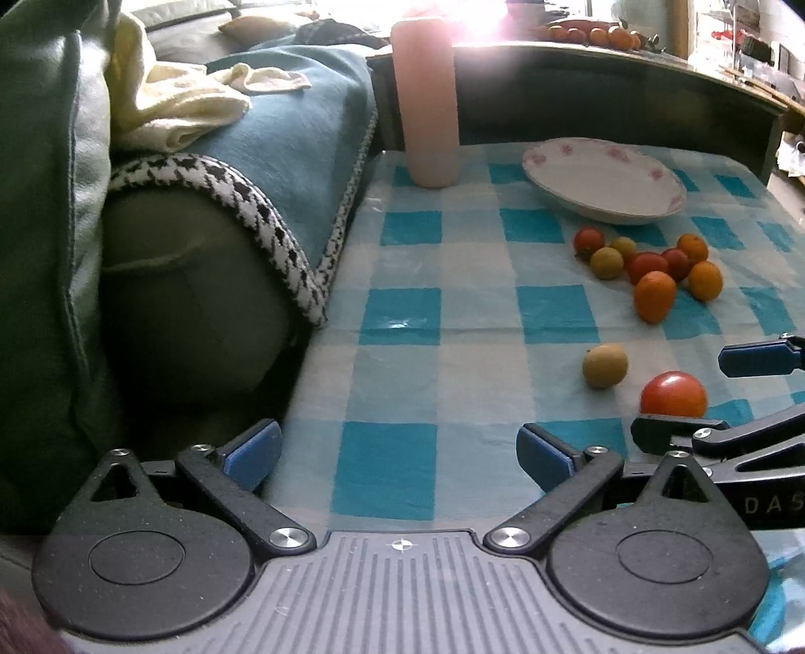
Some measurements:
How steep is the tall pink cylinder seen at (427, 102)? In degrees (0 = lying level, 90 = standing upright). 88 degrees
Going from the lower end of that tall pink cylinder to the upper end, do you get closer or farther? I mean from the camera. Closer
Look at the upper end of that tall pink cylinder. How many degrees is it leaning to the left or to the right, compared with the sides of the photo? To the left by 5 degrees
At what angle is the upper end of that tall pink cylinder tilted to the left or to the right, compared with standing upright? To the right by 2 degrees
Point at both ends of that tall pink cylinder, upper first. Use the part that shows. (418, 17) and (434, 188)
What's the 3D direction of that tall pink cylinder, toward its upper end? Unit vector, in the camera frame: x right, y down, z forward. [-0.11, -0.67, -0.74]
